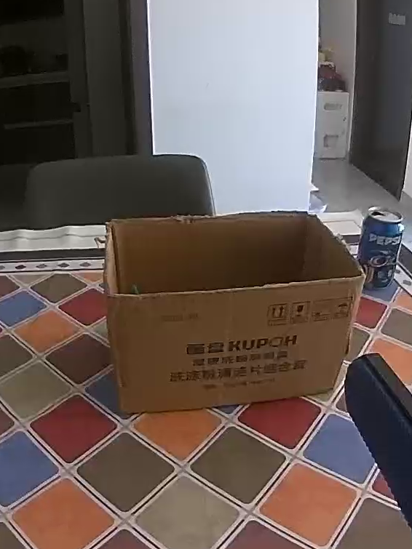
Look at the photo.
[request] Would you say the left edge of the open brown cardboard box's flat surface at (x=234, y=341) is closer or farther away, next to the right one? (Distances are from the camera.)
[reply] Closer
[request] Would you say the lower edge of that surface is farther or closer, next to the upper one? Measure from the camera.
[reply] Farther
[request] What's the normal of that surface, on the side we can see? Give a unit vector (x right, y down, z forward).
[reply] x=0.15, y=0.54, z=-0.83
